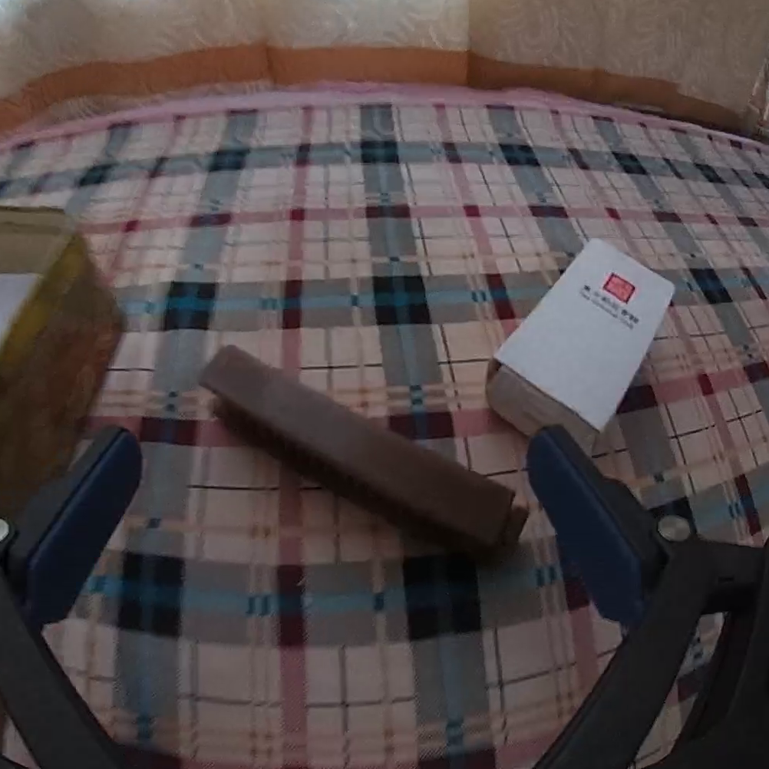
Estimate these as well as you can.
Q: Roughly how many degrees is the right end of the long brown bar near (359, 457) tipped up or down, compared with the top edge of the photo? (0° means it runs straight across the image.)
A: Down by 28°
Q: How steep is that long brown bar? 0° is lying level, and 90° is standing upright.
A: 0°
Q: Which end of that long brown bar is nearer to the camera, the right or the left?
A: The right end
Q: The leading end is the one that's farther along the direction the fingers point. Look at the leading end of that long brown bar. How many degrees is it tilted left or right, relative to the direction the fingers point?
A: Left by 61°
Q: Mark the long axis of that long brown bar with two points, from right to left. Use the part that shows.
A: (520, 536) and (203, 367)
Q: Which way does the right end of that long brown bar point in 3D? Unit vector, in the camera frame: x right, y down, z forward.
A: (0.88, 0.44, -0.19)
